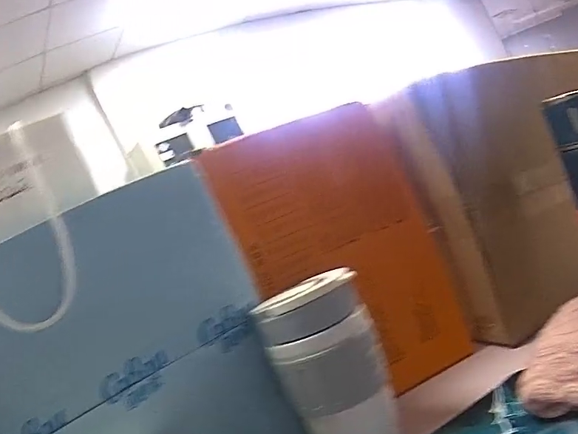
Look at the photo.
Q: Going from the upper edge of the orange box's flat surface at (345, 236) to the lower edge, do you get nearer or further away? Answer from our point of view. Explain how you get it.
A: Normal (right, down, forward): x=0.34, y=-0.20, z=-0.92
Result: Nearer
